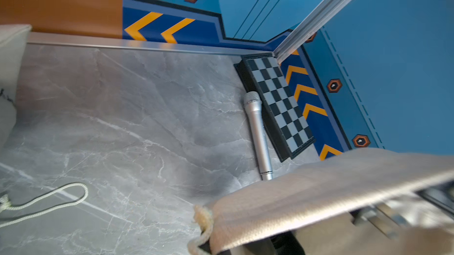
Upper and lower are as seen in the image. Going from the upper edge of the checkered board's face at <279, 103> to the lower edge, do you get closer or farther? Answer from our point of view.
closer
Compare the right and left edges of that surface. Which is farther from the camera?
right
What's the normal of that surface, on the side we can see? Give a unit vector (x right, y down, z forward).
x=0.53, y=-0.37, z=-0.76
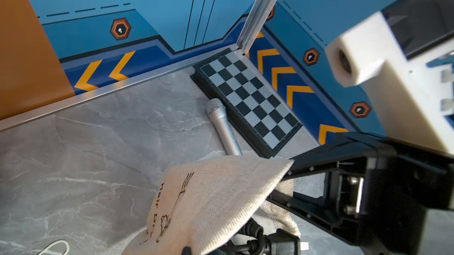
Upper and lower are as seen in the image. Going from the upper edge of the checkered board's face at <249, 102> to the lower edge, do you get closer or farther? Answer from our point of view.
closer
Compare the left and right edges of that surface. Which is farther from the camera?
right
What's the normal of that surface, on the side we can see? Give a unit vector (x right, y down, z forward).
x=0.39, y=-0.50, z=-0.77
